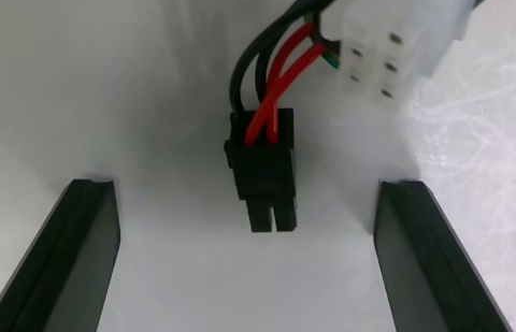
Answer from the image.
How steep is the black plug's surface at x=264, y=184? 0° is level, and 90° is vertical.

4°

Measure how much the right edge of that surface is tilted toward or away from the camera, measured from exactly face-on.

1° toward

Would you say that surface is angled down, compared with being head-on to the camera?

yes

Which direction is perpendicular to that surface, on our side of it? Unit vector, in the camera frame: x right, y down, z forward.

(-0.03, 0.68, -0.74)

